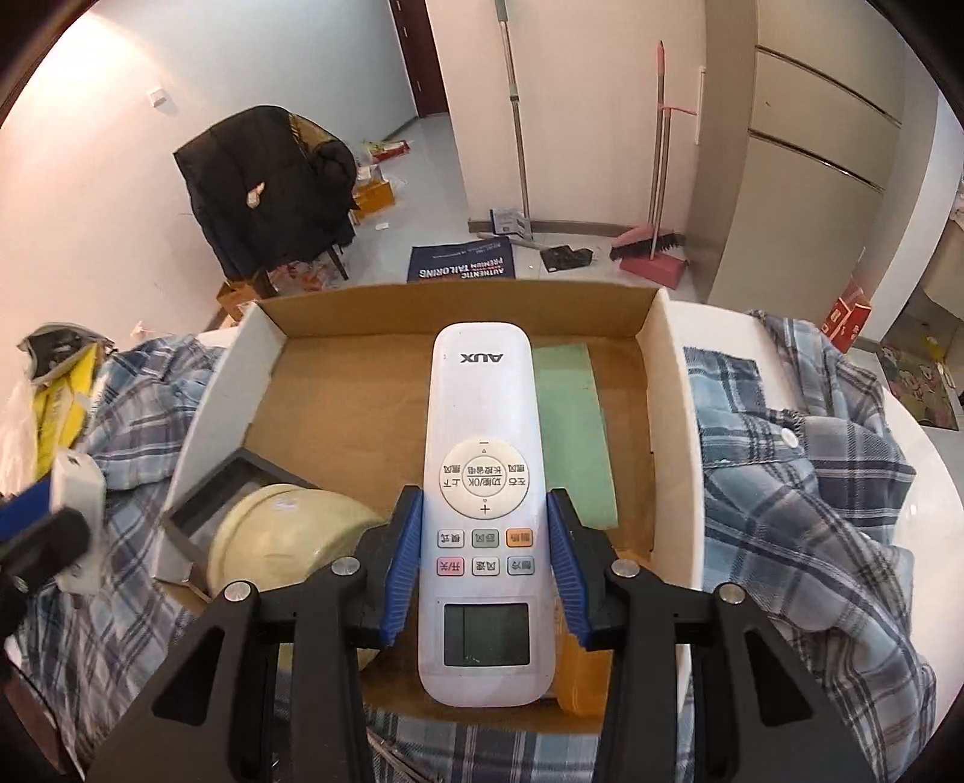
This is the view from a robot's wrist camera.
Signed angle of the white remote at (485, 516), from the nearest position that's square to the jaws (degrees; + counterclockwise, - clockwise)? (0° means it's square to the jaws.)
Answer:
0
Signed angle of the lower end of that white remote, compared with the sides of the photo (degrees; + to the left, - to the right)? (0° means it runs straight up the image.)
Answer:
0
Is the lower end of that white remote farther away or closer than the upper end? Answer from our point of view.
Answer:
closer
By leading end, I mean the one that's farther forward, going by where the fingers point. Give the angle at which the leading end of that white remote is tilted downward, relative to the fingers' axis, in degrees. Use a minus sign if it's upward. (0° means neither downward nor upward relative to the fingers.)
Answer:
-46
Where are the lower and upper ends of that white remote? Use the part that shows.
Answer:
(486, 707) and (484, 322)
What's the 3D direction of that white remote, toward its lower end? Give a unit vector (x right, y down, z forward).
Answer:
(0.00, 0.86, -0.51)
